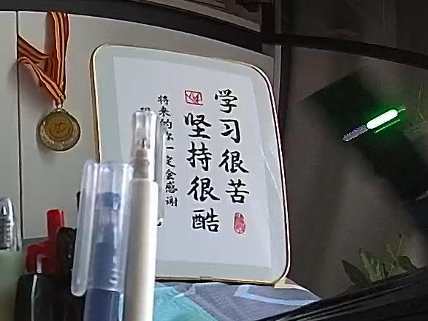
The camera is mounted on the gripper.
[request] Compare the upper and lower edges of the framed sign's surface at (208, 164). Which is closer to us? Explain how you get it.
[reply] Normal (right, down, forward): x=0.41, y=-0.30, z=-0.86
Result: Lower
